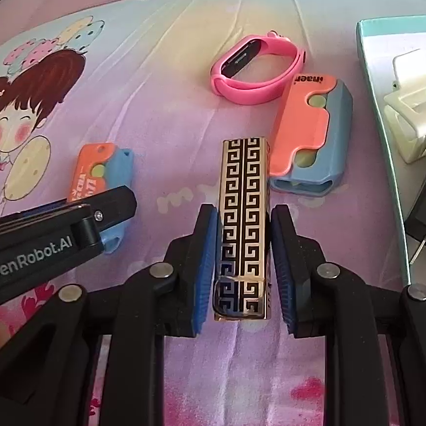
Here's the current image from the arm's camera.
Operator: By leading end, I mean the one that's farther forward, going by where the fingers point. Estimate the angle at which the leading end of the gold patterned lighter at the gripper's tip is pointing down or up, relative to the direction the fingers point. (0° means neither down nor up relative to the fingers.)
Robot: Up by 35 degrees.
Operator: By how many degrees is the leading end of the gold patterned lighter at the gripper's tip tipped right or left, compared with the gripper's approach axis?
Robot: Right by 3 degrees.
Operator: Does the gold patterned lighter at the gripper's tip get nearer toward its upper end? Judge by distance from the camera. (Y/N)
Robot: N
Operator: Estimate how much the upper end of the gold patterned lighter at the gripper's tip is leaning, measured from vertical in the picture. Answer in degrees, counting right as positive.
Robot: 2
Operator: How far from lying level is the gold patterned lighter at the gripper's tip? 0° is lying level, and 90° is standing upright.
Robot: 5 degrees.
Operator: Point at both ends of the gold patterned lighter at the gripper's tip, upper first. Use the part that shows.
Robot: (246, 137) and (238, 320)
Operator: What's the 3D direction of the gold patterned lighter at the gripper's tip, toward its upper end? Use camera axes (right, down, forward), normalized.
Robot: [0.09, -0.90, 0.42]
